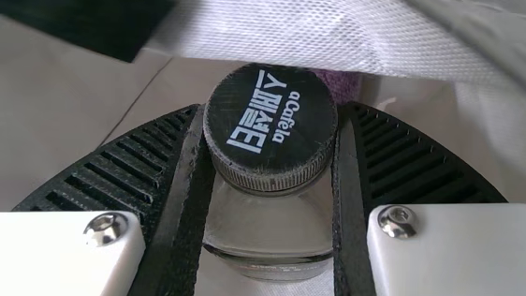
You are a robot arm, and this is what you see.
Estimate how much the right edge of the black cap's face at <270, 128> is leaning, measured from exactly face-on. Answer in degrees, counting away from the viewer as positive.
-2
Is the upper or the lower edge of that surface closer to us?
lower
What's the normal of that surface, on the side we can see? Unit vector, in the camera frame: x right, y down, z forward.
(-0.06, -0.36, -0.93)
